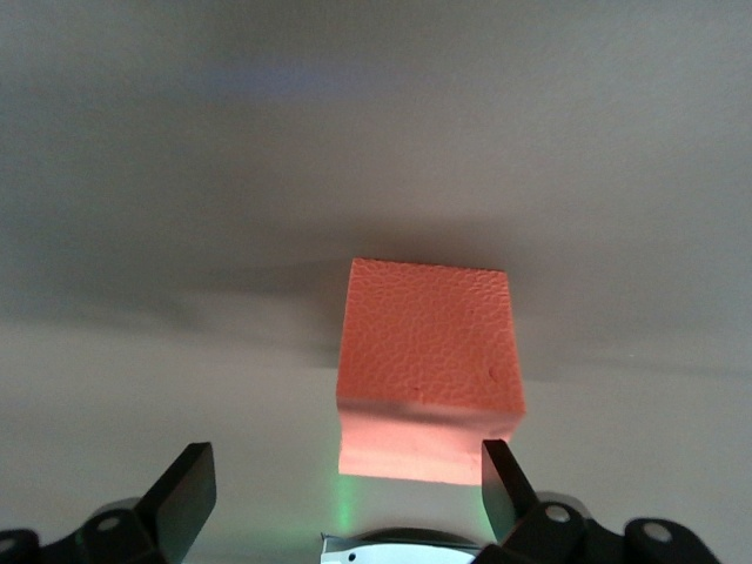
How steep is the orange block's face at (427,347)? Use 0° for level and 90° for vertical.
89°.
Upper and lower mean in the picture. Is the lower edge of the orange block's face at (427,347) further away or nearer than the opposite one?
Nearer.
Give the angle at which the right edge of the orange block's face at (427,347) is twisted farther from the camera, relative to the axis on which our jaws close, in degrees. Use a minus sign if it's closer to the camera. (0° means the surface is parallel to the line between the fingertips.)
3
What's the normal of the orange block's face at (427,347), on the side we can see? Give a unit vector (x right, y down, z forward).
(0.05, -0.70, -0.72)
